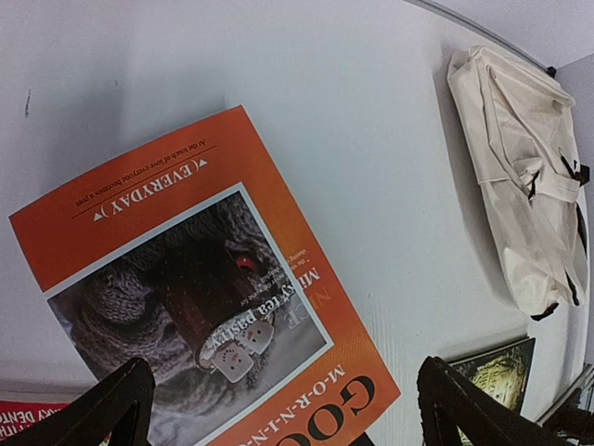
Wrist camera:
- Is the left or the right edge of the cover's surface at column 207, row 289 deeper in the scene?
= right
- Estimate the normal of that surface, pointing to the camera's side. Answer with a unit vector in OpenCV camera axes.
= x=0.47, y=-0.14, z=-0.87
